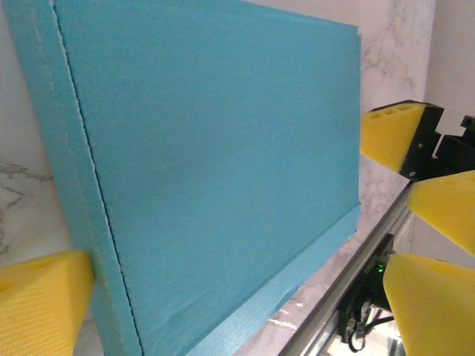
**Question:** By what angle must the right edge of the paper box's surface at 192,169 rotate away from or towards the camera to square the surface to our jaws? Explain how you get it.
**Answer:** Normal (right, down, forward): x=0.72, y=0.11, z=-0.69
Line between the fingertips: x=1.00, y=0.01, z=-0.01
Result: Turn it towards the camera by 47°

